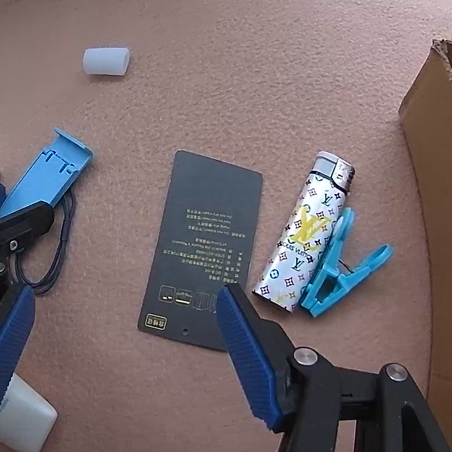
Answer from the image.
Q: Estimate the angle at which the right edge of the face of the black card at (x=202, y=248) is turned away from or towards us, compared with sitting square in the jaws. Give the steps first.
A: Normal (right, down, forward): (-0.03, -0.24, -0.97)
Line between the fingertips: (0.95, -0.01, 0.30)
Result: 18° towards.
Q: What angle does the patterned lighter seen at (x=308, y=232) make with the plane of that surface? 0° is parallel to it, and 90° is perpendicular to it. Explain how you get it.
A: Ends: upper (x=339, y=157); lower (x=271, y=303)
Axis, lower to upper (right, down, forward): (0.49, -0.85, 0.19)
Other normal: (-0.03, -0.24, -0.97)
Result: 0°.
